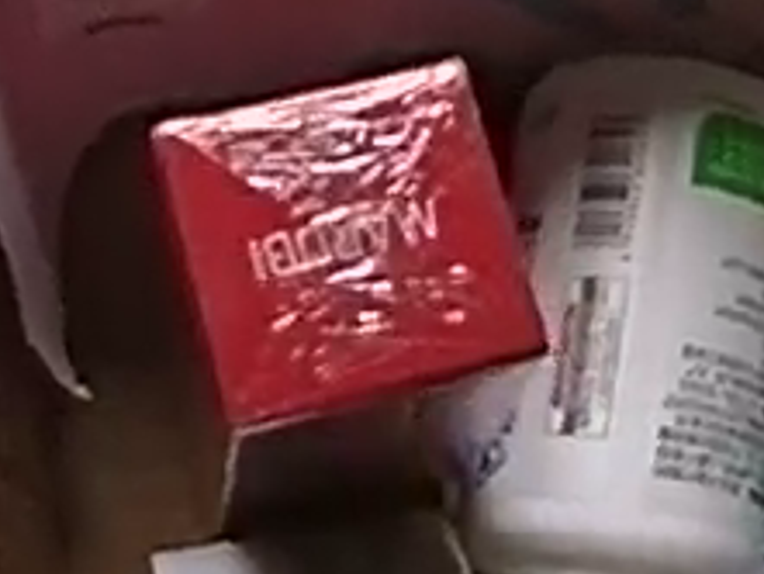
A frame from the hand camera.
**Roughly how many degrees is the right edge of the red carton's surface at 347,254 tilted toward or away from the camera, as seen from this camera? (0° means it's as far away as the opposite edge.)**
4 deg away

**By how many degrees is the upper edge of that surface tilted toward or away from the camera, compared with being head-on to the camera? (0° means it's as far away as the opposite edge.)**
16 deg away

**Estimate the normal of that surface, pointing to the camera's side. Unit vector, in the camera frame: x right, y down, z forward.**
(0.08, -0.26, -0.96)

